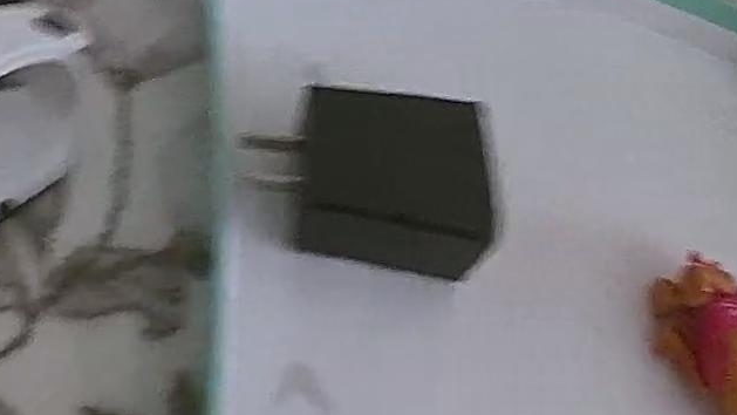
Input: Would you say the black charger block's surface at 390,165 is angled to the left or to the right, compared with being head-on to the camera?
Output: To the right.
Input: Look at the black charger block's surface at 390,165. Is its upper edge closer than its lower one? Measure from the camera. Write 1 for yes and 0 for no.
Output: 0
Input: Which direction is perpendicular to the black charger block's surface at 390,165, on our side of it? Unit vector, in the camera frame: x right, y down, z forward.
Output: x=0.24, y=-0.46, z=-0.86
